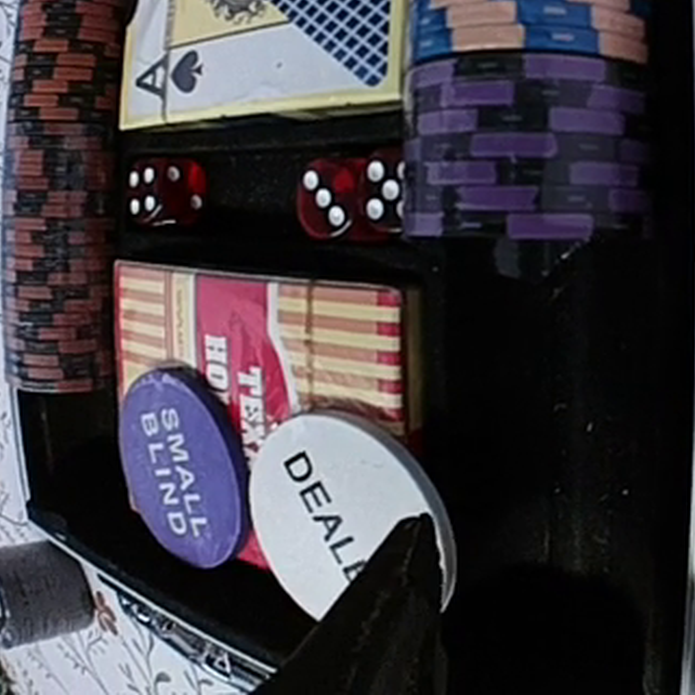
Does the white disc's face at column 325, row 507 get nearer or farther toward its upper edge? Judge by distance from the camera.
nearer

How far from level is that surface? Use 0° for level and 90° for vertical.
2 deg

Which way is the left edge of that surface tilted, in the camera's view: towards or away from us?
away from us

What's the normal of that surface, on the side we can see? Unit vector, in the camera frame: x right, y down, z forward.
[-0.62, 0.15, -0.77]

